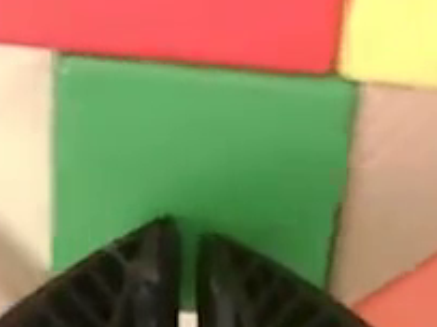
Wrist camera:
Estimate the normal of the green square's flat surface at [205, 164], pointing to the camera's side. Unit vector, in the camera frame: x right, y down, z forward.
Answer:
[-0.05, 0.53, -0.84]
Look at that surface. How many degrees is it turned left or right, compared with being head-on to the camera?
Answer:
left by 4°
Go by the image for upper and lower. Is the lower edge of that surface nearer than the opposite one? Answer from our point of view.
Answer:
nope
